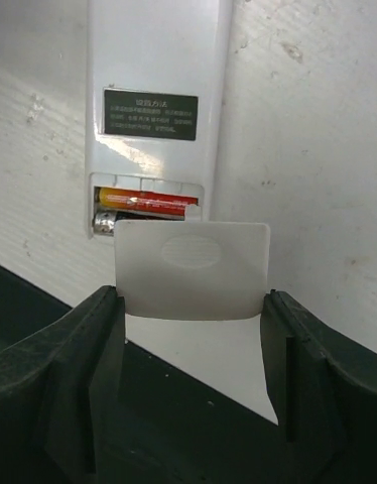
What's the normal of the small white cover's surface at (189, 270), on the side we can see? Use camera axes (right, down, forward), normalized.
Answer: [-0.02, 0.31, -0.95]
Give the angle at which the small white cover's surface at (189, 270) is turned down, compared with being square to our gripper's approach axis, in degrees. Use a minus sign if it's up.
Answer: -32
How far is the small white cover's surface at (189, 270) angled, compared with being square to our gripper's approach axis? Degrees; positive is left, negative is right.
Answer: 0
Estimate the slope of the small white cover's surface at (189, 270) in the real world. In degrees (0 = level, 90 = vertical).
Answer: 5 degrees
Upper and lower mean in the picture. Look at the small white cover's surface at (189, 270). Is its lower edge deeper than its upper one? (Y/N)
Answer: Y
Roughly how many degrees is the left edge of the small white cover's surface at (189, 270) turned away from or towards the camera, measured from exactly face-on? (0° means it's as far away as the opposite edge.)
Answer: 1 degree away
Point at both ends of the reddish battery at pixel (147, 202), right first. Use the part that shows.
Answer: (196, 207) and (98, 196)
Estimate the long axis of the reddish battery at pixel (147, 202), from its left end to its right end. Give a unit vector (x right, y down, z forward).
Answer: [0.99, 0.12, -0.09]
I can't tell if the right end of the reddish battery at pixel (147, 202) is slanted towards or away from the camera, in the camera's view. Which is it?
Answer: towards
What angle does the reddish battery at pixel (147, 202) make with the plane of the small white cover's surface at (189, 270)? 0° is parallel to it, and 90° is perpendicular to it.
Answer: 6 degrees
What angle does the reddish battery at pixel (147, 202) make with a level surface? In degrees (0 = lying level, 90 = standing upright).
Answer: 1 degree
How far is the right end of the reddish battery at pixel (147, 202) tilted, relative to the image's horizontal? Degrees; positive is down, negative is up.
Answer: 6
